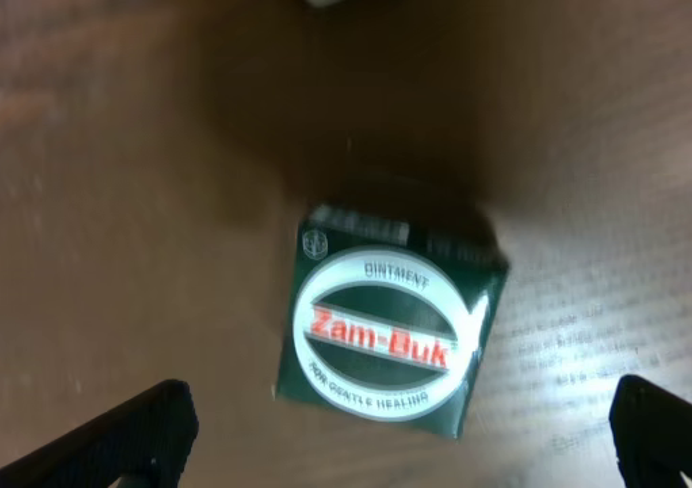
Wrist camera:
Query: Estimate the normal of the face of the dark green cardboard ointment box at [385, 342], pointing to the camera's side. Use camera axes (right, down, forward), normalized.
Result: [-0.25, 0.21, -0.94]
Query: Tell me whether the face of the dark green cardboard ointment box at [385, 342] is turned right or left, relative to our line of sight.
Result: Left
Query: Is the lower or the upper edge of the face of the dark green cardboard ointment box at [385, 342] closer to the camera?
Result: Upper
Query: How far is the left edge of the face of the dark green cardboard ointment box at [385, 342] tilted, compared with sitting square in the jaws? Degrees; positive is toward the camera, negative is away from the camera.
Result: -9
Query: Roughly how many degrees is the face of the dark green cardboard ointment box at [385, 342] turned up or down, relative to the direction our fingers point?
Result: 13 degrees up
